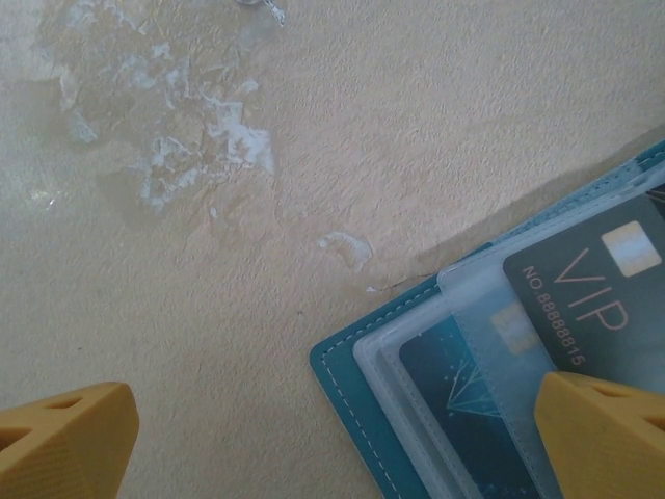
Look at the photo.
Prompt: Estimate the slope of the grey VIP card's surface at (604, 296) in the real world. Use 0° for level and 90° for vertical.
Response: 5 degrees

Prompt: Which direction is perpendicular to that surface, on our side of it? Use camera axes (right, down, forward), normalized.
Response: x=-0.16, y=-0.11, z=-0.98

